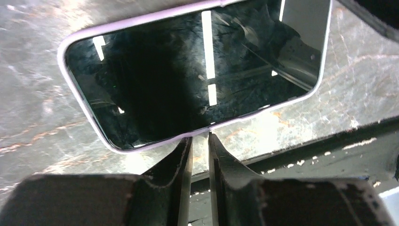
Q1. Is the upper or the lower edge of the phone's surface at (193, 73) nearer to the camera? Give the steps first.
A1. Normal (right, down, forward): x=0.26, y=0.49, z=-0.83
Result: The upper edge.

